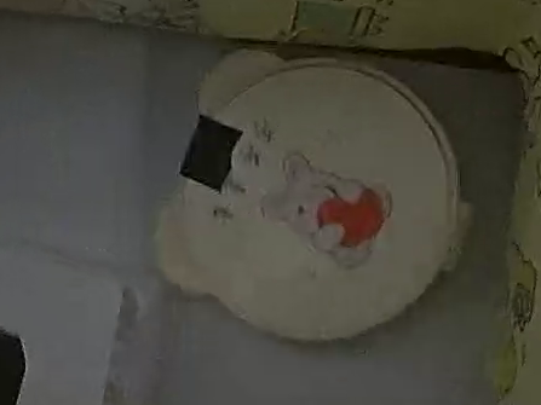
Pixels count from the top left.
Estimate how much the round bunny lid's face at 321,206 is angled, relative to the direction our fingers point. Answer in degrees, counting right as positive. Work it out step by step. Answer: Normal (right, down, forward): x=-0.15, y=-0.01, z=-0.99
Fingers: x=0.00, y=-0.61, z=0.80
Result: -11
